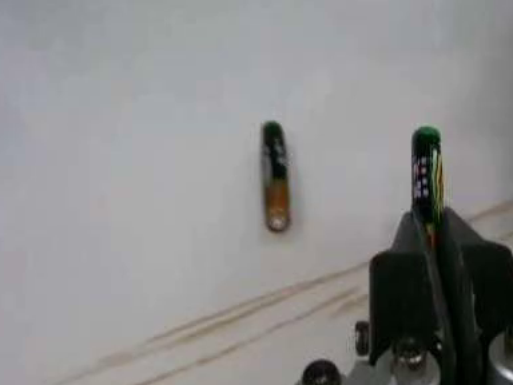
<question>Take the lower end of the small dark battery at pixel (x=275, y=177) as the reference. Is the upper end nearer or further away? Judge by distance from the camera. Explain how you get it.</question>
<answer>Ends: upper (x=272, y=122); lower (x=279, y=232)
Axis, lower to upper (right, down, forward): [-0.02, -0.72, 0.70]
Result: Further away.</answer>
